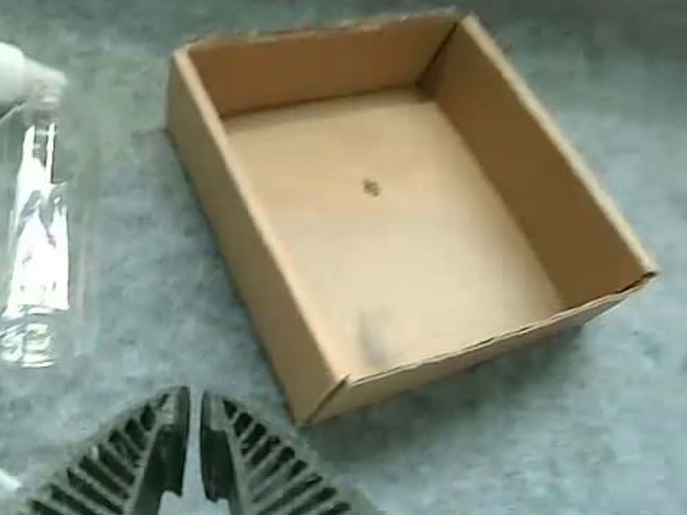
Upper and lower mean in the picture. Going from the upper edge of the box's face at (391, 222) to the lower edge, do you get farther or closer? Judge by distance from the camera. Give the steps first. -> Normal (right, down, forward): [0.34, -0.53, -0.78]
Result: closer
